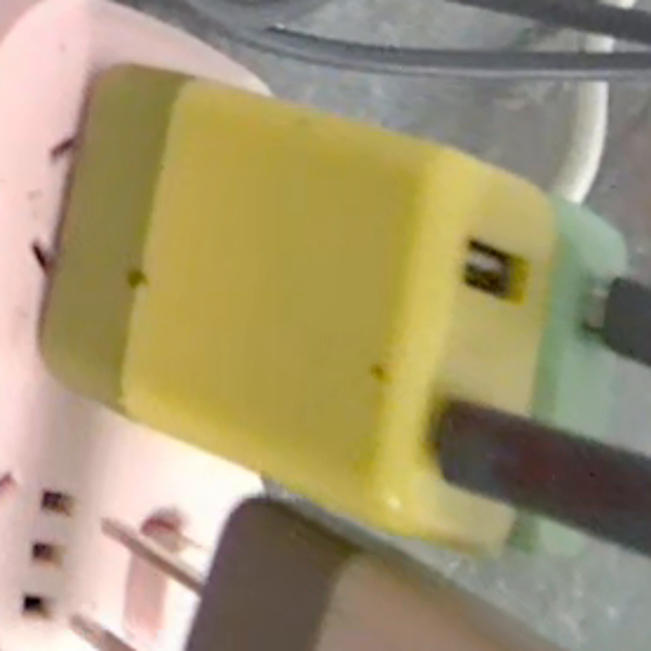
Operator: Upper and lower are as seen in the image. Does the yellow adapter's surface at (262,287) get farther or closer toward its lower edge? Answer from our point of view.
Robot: Closer
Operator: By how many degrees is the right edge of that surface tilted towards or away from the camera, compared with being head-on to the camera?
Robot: 23° towards
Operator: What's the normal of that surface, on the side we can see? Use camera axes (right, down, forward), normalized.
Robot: [-0.36, -0.18, -0.92]
